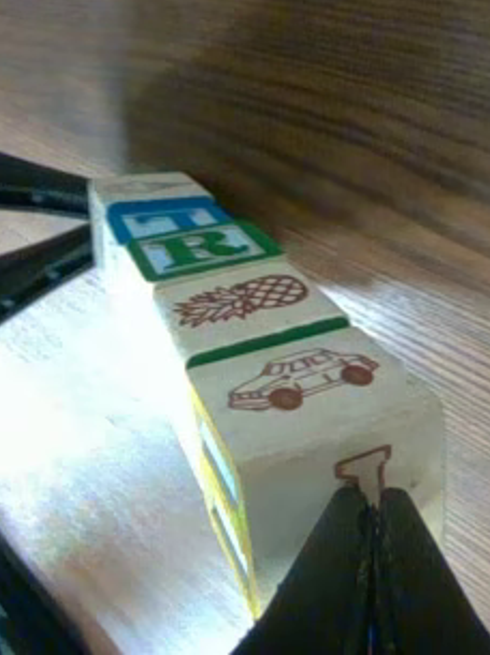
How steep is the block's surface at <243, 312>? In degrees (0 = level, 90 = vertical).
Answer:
88°
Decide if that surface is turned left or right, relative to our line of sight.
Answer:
left
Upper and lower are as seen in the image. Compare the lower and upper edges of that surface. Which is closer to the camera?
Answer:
lower
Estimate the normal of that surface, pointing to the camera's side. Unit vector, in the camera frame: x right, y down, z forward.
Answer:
(-0.07, -0.90, -0.43)
